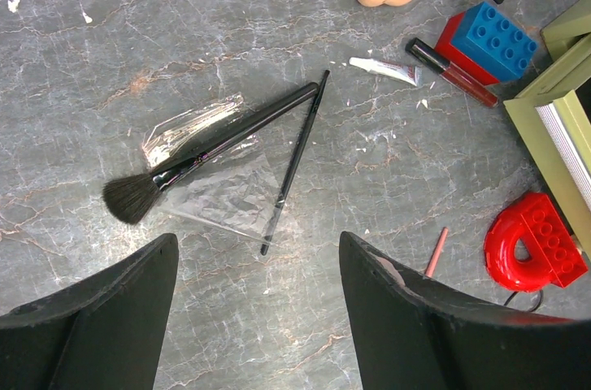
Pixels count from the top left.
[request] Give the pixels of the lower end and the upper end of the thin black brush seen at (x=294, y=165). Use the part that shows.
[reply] (x=261, y=254) and (x=328, y=70)
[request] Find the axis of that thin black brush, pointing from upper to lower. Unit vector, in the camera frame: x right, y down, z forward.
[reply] x=-0.34, y=0.94, z=0.05
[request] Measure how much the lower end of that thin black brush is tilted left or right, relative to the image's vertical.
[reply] Left by 20 deg
